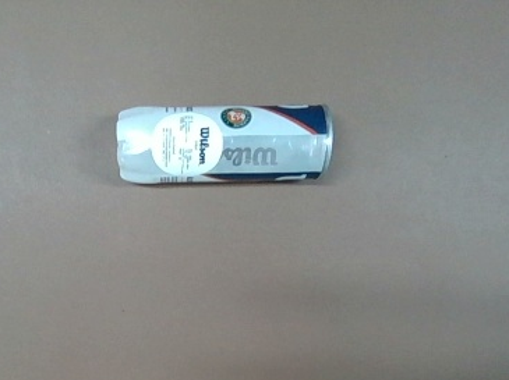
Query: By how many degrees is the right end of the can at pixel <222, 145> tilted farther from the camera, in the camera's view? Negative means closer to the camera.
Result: 8
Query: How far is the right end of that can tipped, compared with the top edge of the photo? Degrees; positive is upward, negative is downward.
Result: 1
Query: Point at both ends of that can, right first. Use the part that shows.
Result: <332, 143> and <117, 148>
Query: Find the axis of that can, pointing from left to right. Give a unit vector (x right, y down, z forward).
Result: [0.98, -0.01, 0.18]
